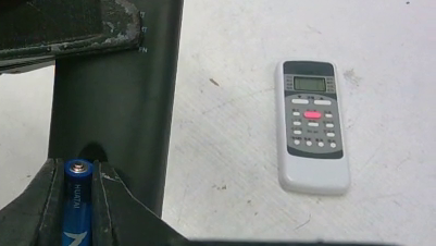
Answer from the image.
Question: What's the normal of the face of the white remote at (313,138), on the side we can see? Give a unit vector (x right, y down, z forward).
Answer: x=0.06, y=-0.47, z=-0.88

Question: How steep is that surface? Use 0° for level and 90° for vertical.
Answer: 2°

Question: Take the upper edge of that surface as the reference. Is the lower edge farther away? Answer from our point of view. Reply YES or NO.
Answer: NO

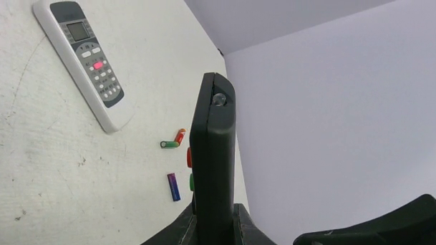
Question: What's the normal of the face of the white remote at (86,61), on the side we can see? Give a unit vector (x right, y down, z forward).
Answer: x=0.93, y=-0.23, z=-0.29

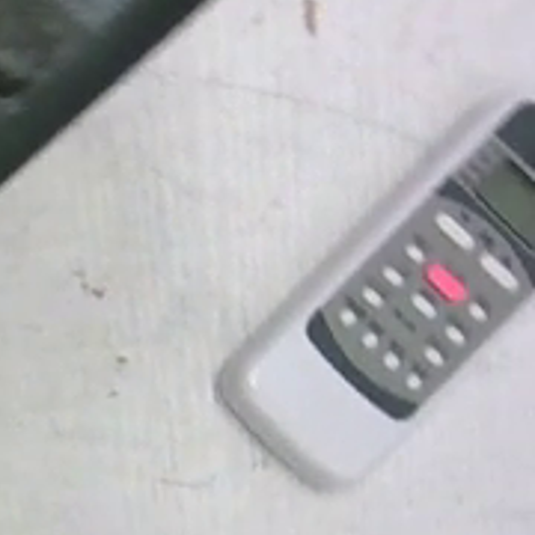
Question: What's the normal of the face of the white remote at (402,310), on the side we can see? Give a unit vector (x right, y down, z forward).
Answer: x=0.44, y=-0.15, z=-0.88

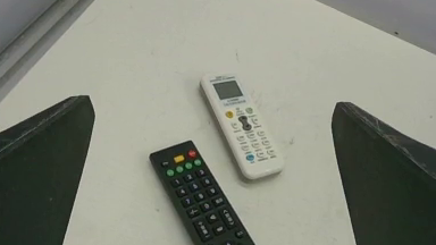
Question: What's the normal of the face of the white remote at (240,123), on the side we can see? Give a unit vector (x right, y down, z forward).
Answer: x=0.26, y=-0.57, z=-0.78

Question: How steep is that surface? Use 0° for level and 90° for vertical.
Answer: 1°

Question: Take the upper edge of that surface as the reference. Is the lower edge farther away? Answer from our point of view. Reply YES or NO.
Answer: NO

